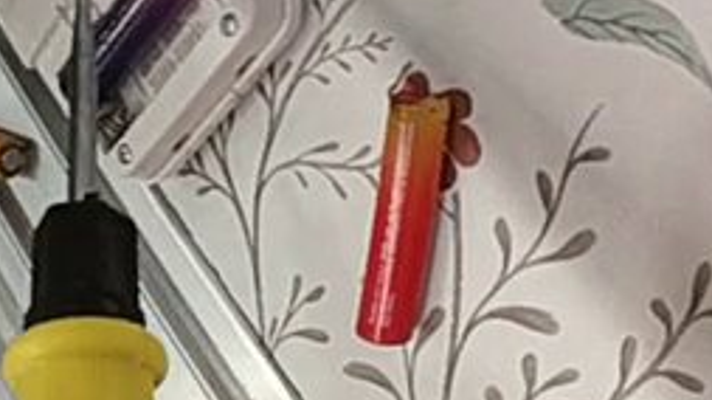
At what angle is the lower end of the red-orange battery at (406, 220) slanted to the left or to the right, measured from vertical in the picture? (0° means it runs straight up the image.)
to the left by 8°
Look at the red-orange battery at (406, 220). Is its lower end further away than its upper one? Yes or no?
yes
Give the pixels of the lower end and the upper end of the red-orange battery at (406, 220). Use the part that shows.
(386, 345) and (421, 94)
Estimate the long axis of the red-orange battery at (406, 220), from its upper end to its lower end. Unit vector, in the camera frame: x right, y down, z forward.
x=-0.11, y=0.95, z=0.28
